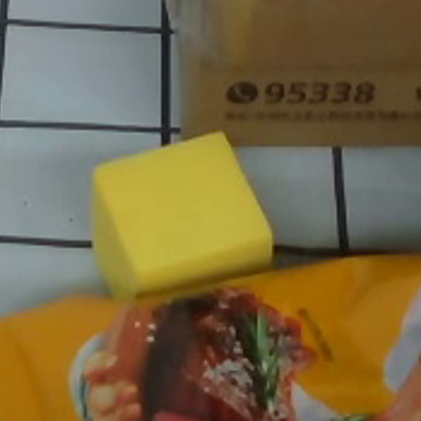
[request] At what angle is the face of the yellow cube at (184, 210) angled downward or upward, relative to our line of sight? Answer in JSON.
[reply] {"direction": "up", "degrees": 38}
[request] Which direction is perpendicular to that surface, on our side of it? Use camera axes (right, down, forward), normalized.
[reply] x=0.05, y=-0.61, z=-0.79
